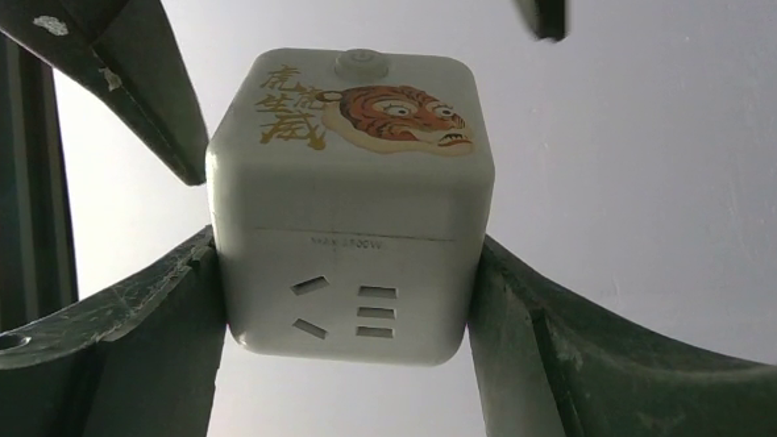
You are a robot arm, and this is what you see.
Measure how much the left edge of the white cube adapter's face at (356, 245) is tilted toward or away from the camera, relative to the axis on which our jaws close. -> away by 5 degrees
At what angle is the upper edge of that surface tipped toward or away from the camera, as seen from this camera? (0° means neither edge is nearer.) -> toward by 39 degrees
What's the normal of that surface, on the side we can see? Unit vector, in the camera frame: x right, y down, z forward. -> x=-0.03, y=0.59, z=-0.80
